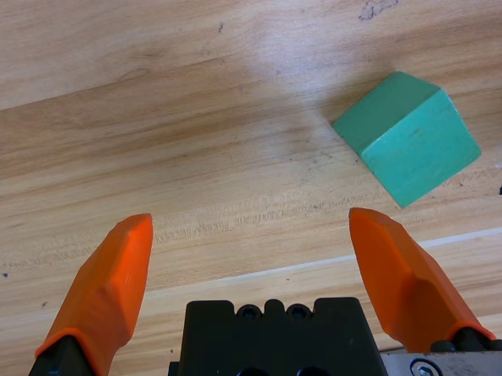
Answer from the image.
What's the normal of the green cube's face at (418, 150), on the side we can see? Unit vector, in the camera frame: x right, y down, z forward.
[0.08, 0.48, -0.88]
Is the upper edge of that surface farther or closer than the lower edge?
closer
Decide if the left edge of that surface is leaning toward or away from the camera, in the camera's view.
toward
